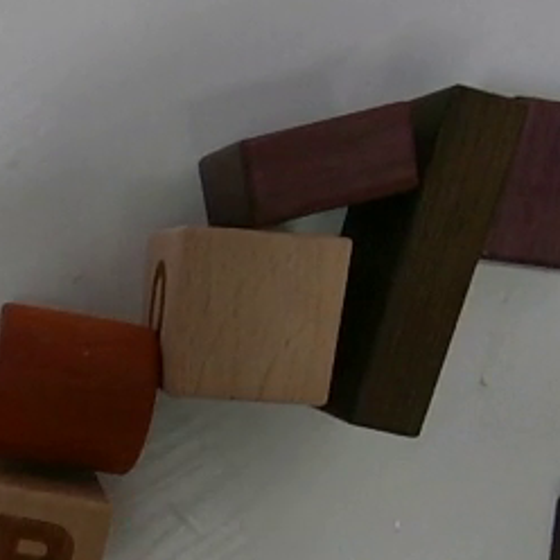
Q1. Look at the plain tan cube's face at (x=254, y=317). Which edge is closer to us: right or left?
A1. The left edge.

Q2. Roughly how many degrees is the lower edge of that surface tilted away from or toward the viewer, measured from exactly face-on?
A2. Away from the viewer by 4°.

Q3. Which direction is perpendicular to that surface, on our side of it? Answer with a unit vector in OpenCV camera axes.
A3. [0.31, 0.03, -0.95]

